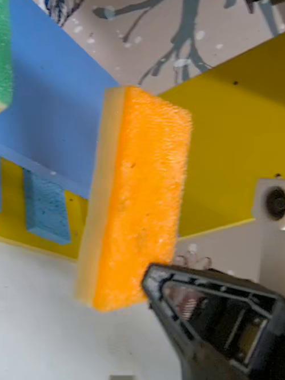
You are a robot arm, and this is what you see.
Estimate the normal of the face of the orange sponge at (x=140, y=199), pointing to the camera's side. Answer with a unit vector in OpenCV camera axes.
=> x=0.81, y=0.14, z=-0.58
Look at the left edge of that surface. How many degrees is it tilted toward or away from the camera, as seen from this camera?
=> 54 degrees toward
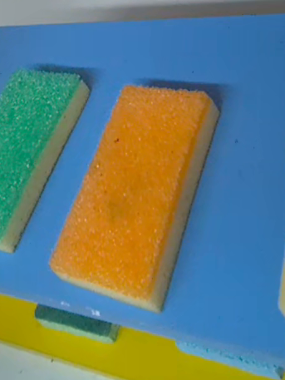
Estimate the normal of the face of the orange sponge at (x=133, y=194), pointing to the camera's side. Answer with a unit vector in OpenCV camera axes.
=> x=-0.42, y=-0.46, z=-0.79
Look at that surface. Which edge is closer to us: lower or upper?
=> Lower
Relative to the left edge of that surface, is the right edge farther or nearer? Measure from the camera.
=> Nearer
